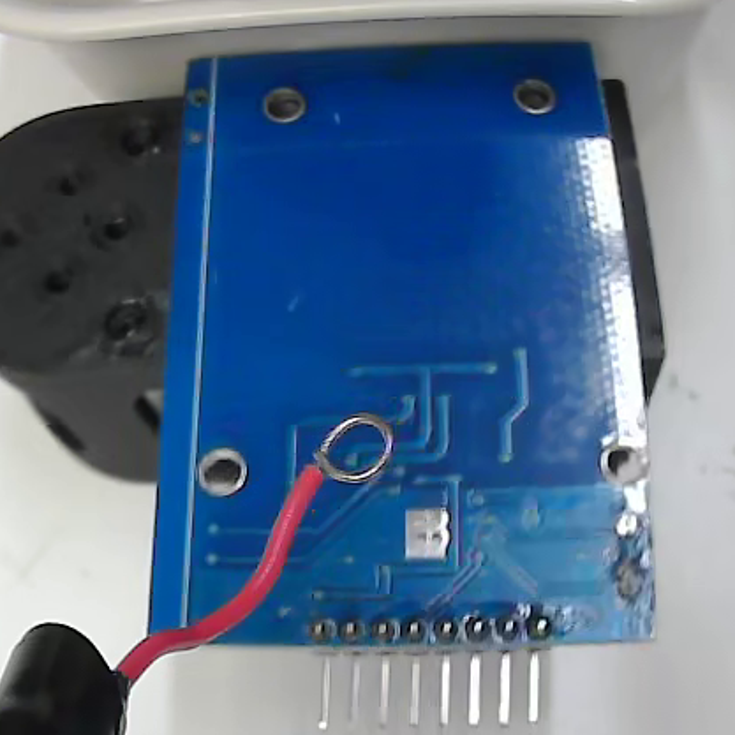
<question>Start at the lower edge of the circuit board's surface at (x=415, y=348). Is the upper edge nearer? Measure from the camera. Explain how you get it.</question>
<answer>Normal (right, down, forward): (-0.10, -0.38, -0.92)
Result: No.</answer>
